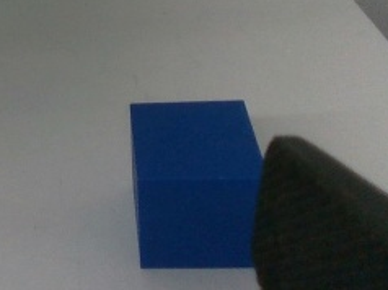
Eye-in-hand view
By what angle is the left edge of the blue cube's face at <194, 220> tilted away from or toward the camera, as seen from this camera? Toward by 7 deg.
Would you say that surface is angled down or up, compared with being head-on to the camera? Down.
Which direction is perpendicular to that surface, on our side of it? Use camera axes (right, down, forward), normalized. (0.09, 0.70, -0.71)
